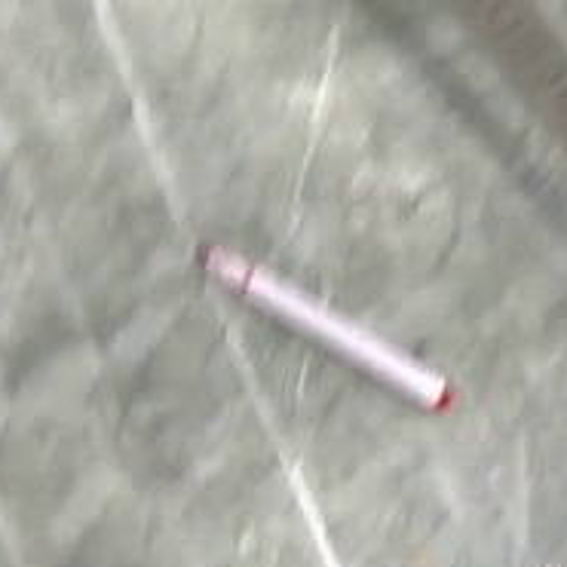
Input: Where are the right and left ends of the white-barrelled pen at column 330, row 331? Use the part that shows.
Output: column 453, row 403 and column 197, row 252
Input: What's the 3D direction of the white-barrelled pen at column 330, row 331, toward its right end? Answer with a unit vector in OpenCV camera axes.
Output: [0.83, 0.52, 0.21]
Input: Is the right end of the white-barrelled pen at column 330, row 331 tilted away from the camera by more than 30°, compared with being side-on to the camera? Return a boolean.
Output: False
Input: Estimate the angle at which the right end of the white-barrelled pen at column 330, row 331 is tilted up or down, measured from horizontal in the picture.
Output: 31° down.
